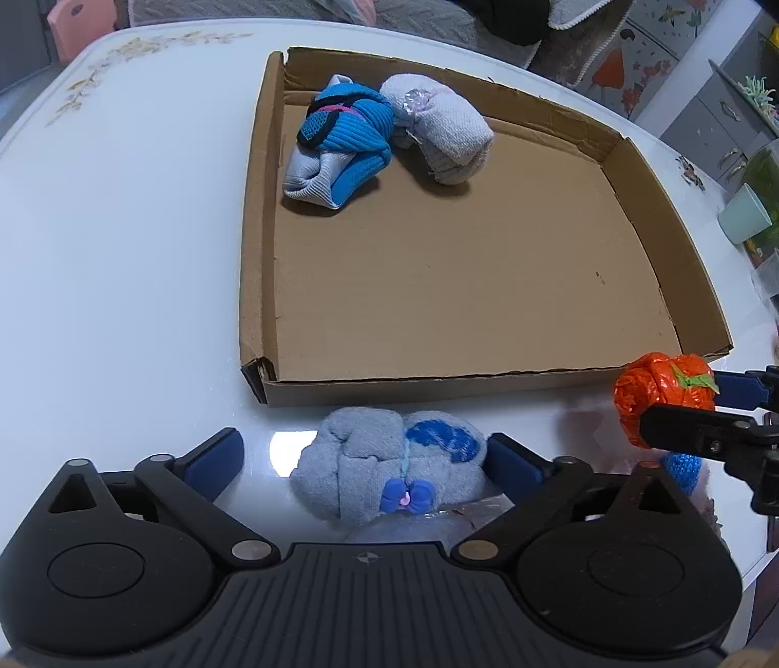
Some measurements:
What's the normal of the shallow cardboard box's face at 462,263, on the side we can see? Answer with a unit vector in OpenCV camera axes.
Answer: (0.25, -0.38, -0.89)
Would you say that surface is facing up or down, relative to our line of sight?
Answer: up
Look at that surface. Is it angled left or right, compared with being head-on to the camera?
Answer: right
